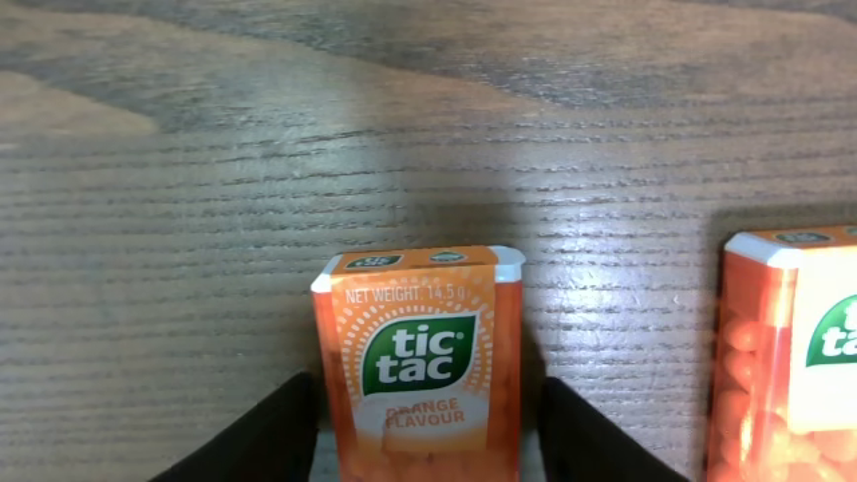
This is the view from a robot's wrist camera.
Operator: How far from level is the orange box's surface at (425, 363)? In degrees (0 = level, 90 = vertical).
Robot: 1°
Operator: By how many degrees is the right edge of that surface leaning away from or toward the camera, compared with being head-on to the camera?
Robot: 1° away from the camera
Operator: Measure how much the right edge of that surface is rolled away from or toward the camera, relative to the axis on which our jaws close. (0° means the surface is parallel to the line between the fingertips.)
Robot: 4° away from the camera
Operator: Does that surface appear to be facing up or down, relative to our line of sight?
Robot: down
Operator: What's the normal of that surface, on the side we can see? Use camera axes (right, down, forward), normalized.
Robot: (0.03, 0.21, -0.98)
